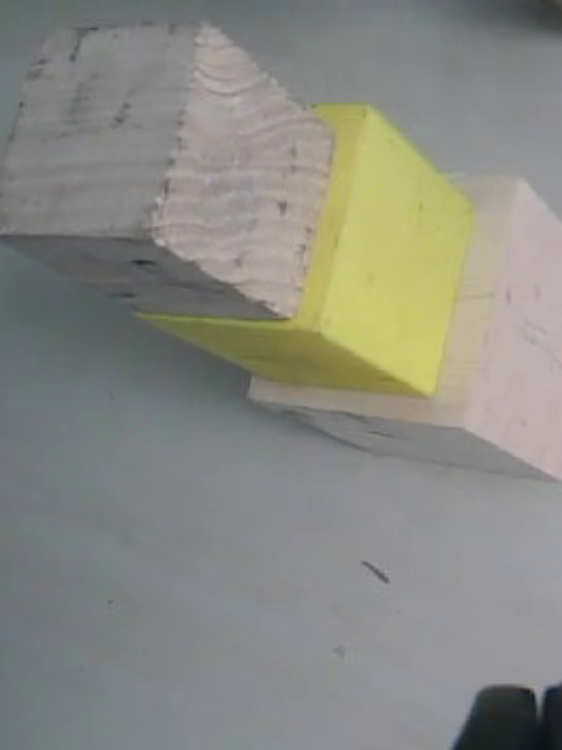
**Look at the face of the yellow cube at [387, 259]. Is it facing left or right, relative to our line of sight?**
Right.

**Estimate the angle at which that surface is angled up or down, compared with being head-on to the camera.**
Down by 3 degrees.

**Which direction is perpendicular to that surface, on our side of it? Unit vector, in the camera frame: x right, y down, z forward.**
[0.76, 0.08, -0.64]

